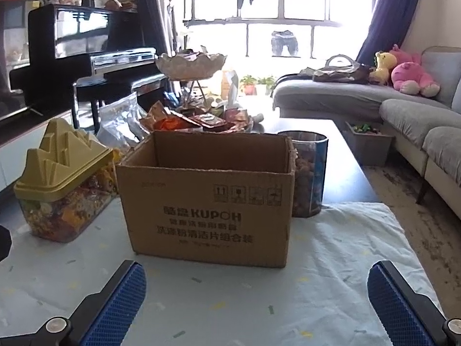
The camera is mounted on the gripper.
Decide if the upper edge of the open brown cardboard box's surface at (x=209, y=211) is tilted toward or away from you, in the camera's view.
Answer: toward me
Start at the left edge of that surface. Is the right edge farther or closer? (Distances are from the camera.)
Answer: closer
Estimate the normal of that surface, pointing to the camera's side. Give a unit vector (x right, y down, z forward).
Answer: [-0.16, 0.44, -0.88]
